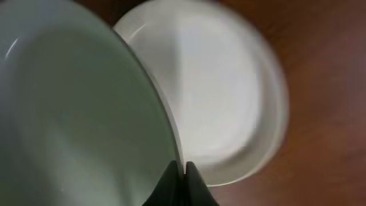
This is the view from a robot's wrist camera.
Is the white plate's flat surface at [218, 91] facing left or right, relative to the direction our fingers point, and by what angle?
Left by 24°.
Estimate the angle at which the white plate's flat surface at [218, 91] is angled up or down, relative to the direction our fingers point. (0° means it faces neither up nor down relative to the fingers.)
0°.
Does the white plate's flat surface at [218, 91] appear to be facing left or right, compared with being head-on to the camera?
Left.
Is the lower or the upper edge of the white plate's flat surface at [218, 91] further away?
Lower.
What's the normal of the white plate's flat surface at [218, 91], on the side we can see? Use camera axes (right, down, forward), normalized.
(-0.41, 0.38, -0.83)
